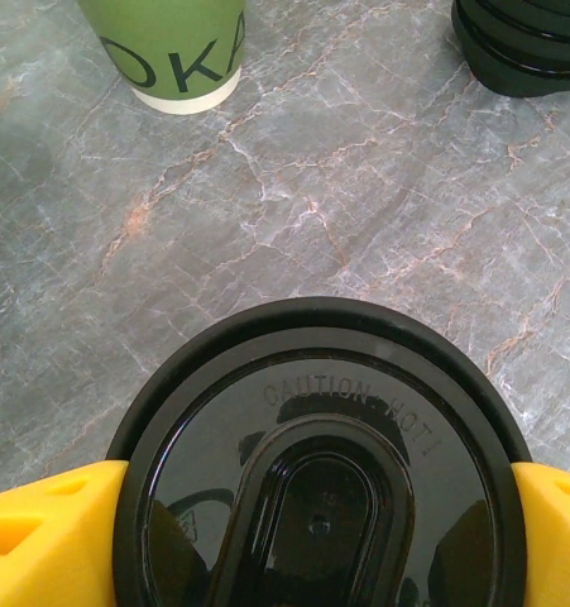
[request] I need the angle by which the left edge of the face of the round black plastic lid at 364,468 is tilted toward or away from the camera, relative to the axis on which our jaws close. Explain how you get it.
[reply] Normal (right, down, forward): x=-0.05, y=-0.30, z=-0.95
Line between the fingertips: x=1.00, y=-0.02, z=-0.08
Result: Toward the camera by 2°.
